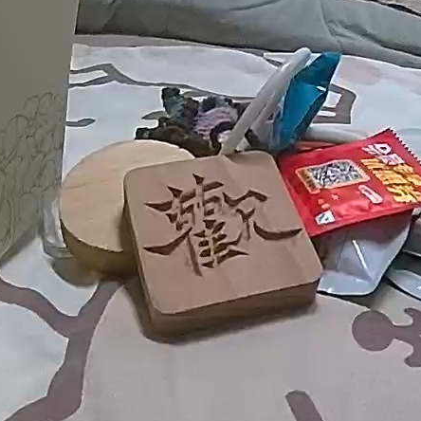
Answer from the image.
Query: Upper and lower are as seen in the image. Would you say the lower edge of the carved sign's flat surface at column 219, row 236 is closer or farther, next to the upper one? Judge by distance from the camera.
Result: Closer
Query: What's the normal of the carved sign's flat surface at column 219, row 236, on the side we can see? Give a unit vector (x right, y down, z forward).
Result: x=0.05, y=-0.71, z=-0.71
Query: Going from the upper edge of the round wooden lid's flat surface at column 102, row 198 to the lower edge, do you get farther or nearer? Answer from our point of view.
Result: Nearer
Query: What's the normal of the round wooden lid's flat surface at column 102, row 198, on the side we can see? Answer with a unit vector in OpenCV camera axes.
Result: x=0.06, y=-0.65, z=-0.76
